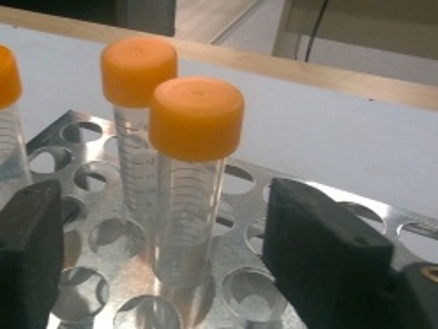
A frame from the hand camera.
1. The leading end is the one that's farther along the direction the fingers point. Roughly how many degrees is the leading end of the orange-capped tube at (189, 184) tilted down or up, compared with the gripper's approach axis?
Down by 62 degrees
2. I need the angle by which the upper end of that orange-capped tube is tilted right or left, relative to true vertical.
0 degrees
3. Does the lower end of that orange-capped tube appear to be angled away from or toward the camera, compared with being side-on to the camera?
Away
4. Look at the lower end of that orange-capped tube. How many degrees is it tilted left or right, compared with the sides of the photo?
Left by 6 degrees
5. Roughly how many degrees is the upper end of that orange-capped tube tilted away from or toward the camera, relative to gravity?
Toward by 1 degree
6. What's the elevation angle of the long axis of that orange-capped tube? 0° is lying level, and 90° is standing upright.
89 degrees
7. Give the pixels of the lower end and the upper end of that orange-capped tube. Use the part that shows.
(178, 287) and (201, 78)
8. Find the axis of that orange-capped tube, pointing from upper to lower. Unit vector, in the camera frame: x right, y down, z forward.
[-0.12, 0.78, 0.61]
